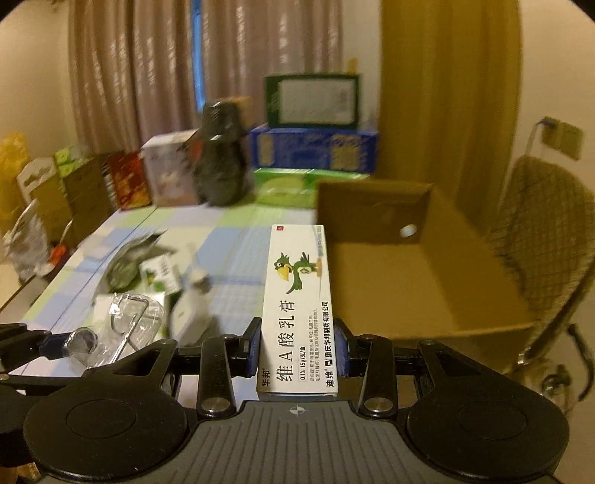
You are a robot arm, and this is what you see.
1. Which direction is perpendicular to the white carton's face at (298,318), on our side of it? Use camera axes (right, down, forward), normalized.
(0.01, -0.70, -0.71)
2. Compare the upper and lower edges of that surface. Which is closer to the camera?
Lower
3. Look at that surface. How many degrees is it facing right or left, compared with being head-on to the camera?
Right by 1 degree
